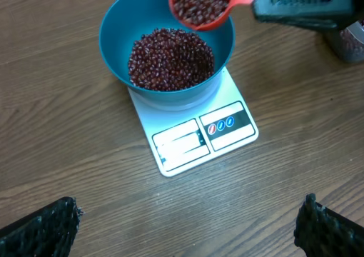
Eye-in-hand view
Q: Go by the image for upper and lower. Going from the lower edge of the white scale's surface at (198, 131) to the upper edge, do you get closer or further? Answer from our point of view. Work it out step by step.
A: Normal (right, down, forward): (0.02, -0.22, -0.97)
Result: further
